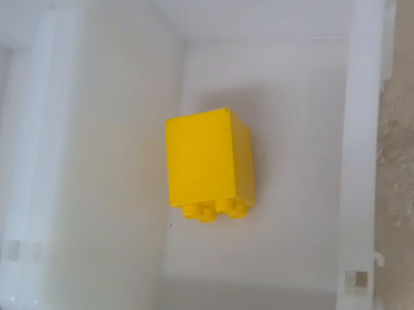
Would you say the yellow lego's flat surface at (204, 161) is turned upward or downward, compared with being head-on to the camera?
Up
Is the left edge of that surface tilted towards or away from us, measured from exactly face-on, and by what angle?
23° away
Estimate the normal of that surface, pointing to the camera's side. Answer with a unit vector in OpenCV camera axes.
(-0.38, -0.23, -0.90)
